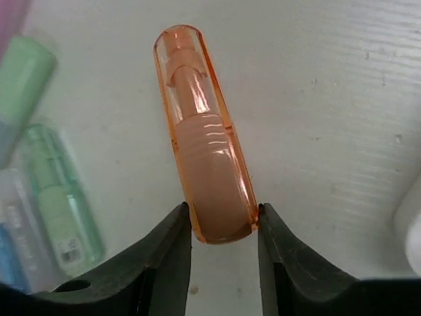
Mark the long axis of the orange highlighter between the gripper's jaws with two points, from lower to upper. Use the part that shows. x=229, y=242 and x=173, y=26
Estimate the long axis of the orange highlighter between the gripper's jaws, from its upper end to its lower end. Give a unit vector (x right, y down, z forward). x=0.25, y=0.95, z=-0.20
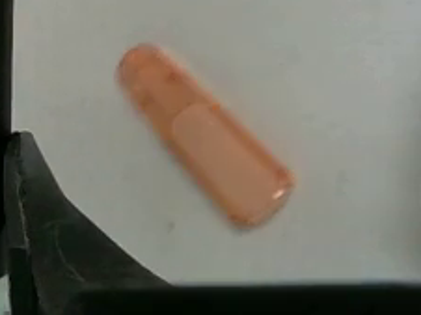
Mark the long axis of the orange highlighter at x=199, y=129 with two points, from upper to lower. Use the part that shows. x=130, y=50 and x=273, y=214
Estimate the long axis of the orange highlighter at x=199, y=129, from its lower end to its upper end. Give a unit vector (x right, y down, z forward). x=-0.61, y=-0.73, z=0.30
